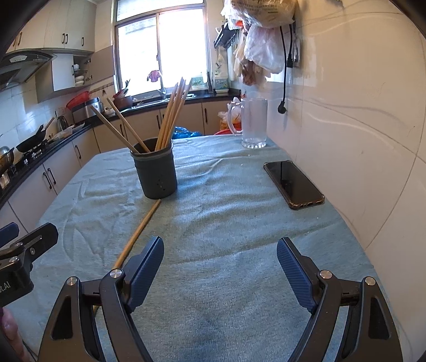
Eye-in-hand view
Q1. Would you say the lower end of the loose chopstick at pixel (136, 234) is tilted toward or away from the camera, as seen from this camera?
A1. Toward.

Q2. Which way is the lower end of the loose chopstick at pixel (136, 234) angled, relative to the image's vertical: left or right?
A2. Left.

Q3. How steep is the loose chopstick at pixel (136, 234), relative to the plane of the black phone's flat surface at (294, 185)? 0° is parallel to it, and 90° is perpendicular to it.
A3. 2 degrees.

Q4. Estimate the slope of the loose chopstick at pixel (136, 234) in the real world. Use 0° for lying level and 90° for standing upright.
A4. 1 degree.

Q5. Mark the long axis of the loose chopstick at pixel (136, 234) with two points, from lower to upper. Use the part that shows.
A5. (115, 270) and (160, 199)

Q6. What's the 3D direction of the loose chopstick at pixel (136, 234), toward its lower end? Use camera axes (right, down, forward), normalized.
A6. [-0.22, 0.53, -0.82]

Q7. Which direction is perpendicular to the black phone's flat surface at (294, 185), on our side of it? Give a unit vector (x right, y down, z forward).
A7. [-0.12, -0.83, -0.55]

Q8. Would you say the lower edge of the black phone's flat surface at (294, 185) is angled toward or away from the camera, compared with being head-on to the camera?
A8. Toward.

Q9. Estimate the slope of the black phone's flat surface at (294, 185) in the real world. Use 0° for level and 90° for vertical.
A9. 3 degrees.

